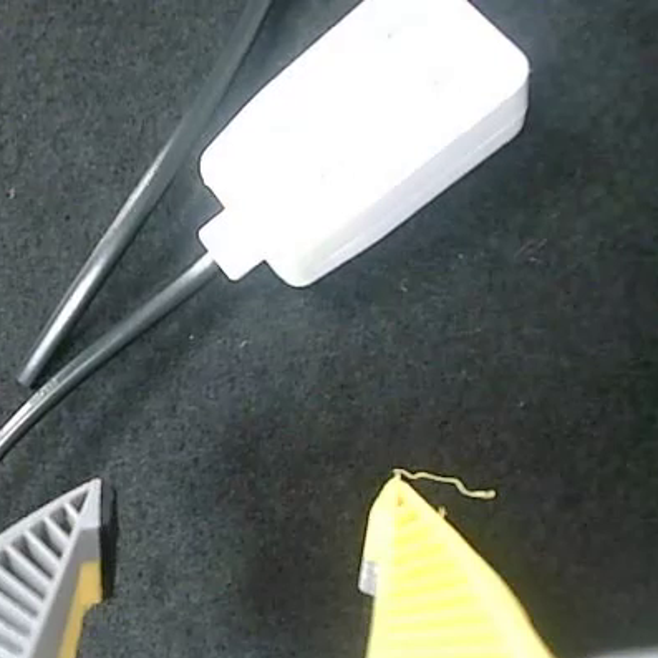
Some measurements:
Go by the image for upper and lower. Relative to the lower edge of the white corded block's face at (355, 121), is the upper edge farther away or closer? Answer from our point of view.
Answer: Farther away
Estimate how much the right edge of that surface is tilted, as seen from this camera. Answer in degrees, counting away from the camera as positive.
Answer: -12
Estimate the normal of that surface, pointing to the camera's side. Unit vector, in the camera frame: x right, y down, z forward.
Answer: (-0.21, -0.20, -0.96)
